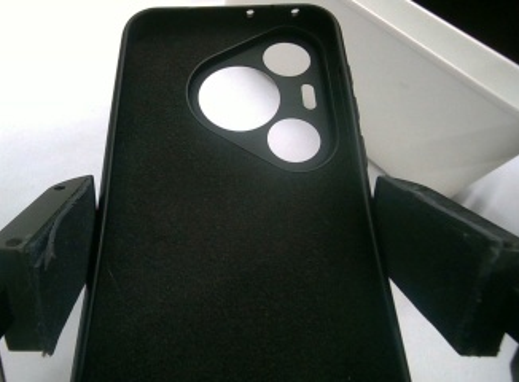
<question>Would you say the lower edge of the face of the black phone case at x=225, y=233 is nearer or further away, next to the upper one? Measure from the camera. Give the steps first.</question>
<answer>Normal (right, down, forward): [0.15, -0.43, -0.89]
Result: nearer</answer>
